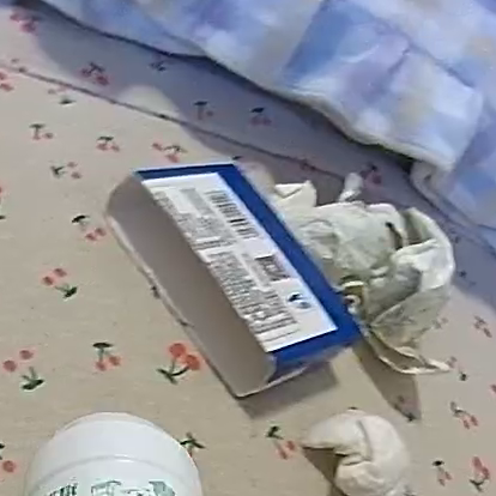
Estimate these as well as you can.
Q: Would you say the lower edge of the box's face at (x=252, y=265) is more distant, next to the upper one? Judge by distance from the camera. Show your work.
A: Normal (right, down, forward): (0.52, -0.65, -0.56)
Result: no
